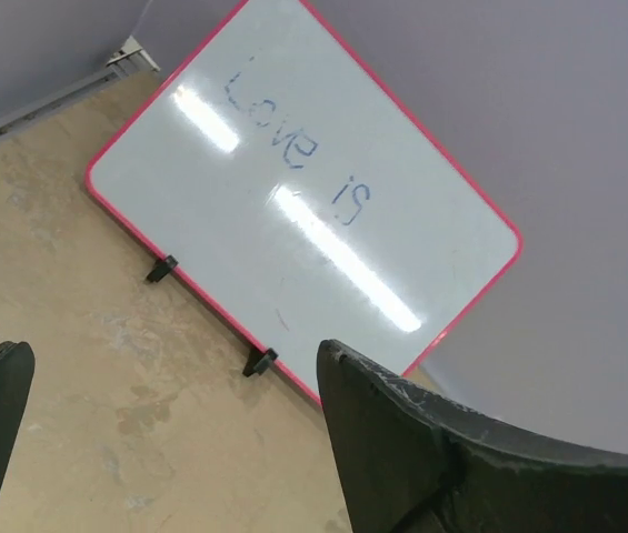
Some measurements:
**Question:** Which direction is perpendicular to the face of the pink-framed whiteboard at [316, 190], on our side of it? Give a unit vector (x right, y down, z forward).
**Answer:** [0.29, 0.11, -0.95]

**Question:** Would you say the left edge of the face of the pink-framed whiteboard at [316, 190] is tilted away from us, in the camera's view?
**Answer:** no

